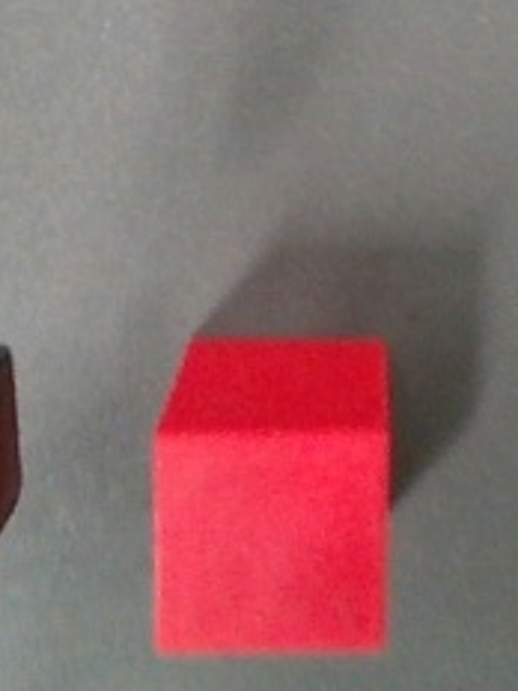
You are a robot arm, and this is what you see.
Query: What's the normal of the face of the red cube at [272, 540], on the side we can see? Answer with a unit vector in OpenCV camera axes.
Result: (-0.09, 0.31, -0.95)
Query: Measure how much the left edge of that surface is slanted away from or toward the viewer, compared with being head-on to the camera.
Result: 4 degrees away from the viewer
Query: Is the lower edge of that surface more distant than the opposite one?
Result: Yes
